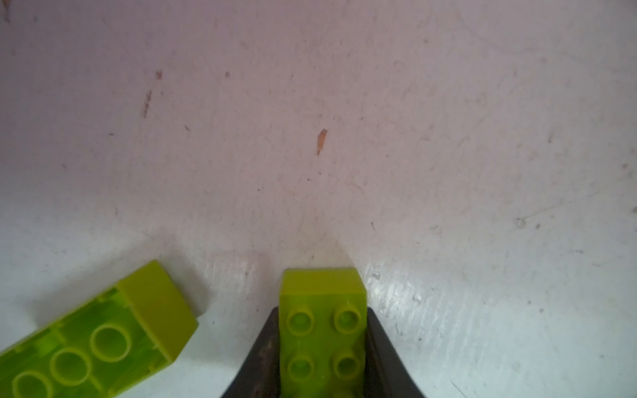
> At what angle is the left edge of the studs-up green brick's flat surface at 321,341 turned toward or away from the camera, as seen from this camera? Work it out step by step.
Normal (right, down, forward): [0.05, 0.04, -1.00]
Result: 4 degrees toward the camera
